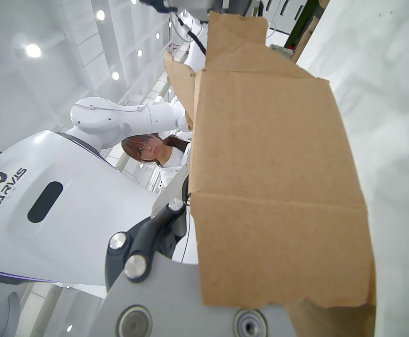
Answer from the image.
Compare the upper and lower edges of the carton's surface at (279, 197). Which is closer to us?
The lower edge.
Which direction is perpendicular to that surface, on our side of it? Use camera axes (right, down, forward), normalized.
x=0.02, y=-0.37, z=-0.93
